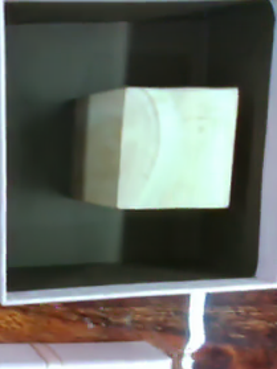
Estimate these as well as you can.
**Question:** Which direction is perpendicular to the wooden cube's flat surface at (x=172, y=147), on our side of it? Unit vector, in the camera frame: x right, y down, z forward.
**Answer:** x=0.45, y=0.08, z=-0.89

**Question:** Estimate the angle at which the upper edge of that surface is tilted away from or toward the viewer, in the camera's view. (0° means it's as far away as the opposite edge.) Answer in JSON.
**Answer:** {"direction": "toward", "degrees": 2}

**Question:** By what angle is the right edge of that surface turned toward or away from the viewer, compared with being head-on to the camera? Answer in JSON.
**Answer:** {"direction": "away", "degrees": 29}

